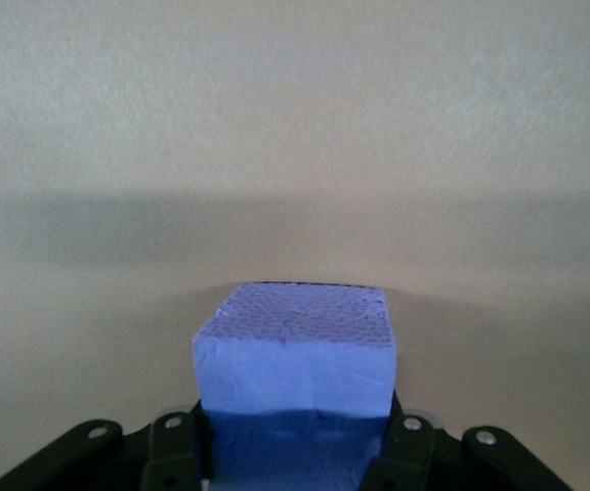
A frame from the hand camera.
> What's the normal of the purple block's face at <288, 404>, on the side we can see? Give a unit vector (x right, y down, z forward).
(-0.14, 0.25, -0.96)
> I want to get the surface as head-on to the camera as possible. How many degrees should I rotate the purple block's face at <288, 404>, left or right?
turn it right by 10°
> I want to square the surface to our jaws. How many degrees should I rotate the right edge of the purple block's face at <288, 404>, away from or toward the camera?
turn it away from the camera by 3°
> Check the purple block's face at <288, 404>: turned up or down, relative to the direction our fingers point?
down
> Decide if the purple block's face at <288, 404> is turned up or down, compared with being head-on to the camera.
down
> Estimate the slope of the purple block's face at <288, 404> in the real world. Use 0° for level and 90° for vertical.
3°
